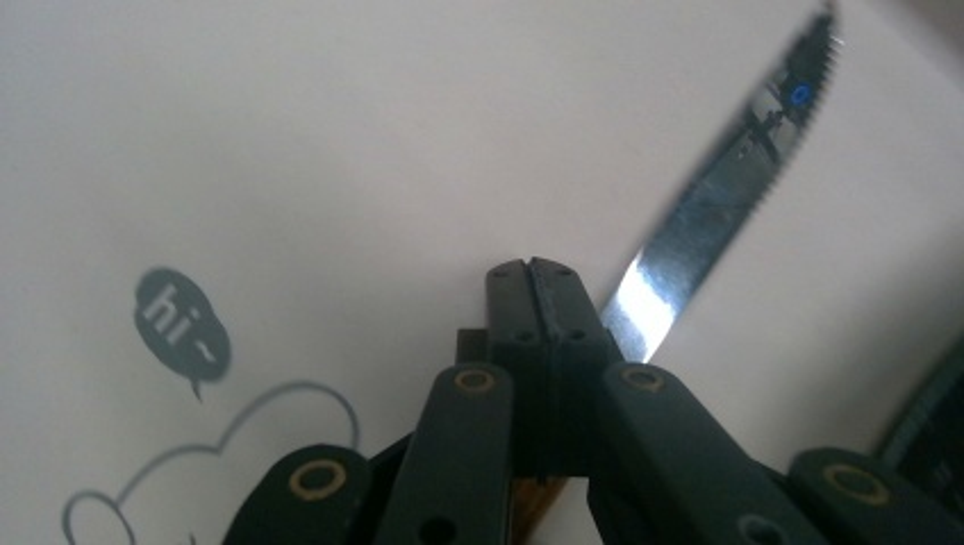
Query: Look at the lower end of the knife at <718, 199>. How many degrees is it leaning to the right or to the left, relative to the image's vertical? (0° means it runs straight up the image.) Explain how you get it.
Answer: Ends: lower <614, 347>; upper <851, 7>
Result: to the left by 35 deg
